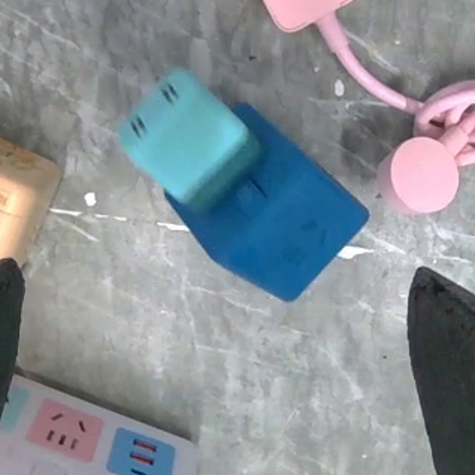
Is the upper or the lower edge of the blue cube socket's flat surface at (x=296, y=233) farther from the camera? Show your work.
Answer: Normal (right, down, forward): x=0.29, y=0.47, z=-0.83
Result: The lower edge.
